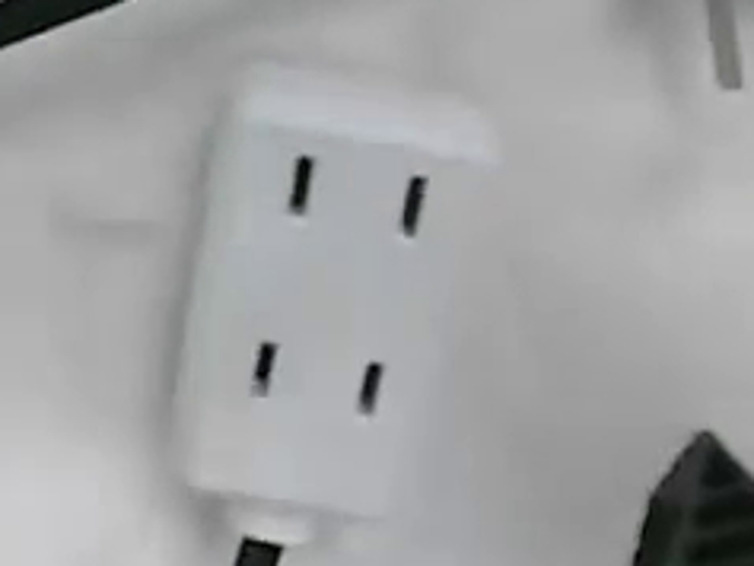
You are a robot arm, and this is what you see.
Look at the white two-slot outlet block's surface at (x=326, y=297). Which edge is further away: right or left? Right
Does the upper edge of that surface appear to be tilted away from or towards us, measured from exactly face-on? Towards
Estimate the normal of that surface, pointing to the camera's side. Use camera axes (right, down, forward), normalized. x=0.20, y=0.43, z=-0.88
